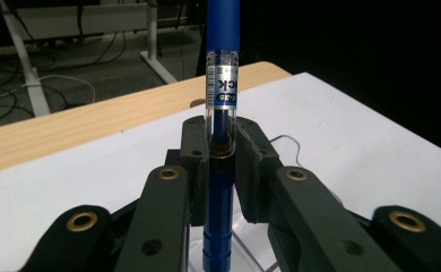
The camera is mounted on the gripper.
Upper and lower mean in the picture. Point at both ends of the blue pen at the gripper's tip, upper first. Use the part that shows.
[224, 0] and [217, 271]
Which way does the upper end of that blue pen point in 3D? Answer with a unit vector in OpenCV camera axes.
x=0.02, y=-0.99, z=-0.12
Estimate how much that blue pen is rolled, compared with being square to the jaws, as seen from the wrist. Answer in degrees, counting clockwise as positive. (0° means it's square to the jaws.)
1
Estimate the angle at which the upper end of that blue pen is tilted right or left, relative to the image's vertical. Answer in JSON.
{"direction": "right", "degrees": 1}
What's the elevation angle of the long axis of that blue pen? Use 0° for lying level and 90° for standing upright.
54°.
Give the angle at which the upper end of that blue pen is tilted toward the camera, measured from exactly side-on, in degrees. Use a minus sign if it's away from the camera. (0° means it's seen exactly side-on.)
9
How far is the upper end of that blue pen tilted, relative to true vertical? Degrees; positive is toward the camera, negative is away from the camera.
-34
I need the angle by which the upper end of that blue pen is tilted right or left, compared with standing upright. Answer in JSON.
{"direction": "left", "degrees": 16}
